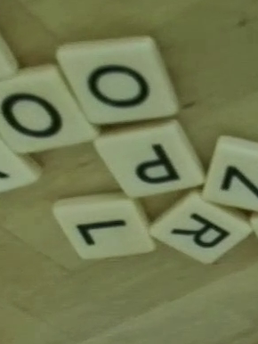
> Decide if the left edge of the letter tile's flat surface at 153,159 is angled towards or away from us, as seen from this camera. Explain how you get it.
Normal (right, down, forward): x=-0.24, y=0.67, z=-0.71
Result: away from us
